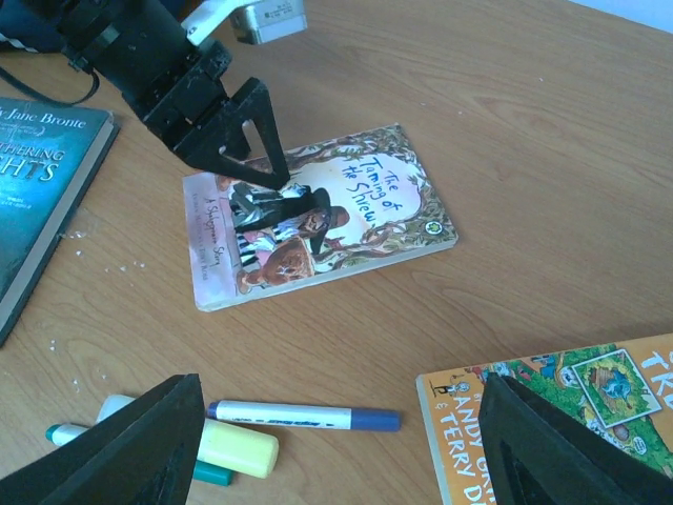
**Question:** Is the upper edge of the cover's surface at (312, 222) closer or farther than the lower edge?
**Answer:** farther

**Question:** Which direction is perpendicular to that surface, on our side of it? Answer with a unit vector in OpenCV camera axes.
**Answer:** x=-0.02, y=-0.52, z=-0.86

